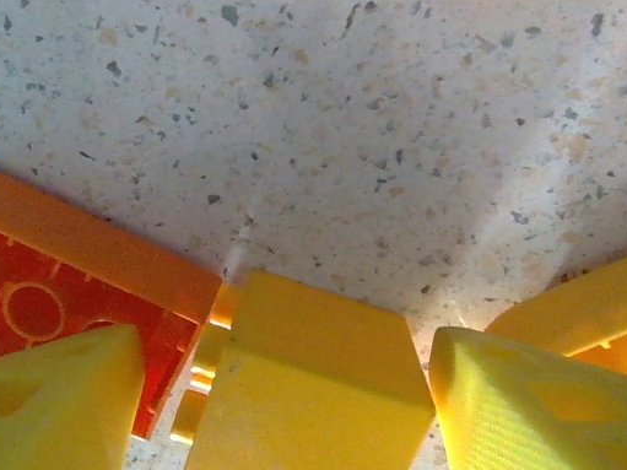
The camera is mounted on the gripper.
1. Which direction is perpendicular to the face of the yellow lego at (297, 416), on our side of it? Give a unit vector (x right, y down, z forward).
[-0.01, 0.37, -0.93]
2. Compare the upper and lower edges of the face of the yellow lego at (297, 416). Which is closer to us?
upper
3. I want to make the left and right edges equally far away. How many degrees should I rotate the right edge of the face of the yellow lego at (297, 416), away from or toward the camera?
turn it 4 degrees away from the camera
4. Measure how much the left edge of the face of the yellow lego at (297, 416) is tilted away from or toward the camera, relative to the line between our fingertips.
3 degrees away
